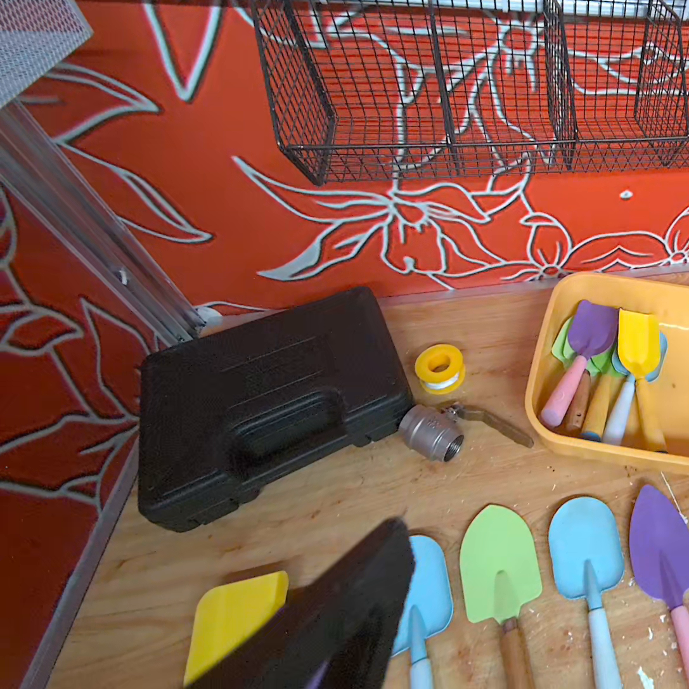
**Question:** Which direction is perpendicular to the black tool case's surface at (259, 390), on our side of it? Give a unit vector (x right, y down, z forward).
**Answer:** (-0.31, -0.61, -0.73)

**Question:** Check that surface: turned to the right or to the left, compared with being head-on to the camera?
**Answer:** left

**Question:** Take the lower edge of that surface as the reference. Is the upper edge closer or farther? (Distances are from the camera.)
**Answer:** farther

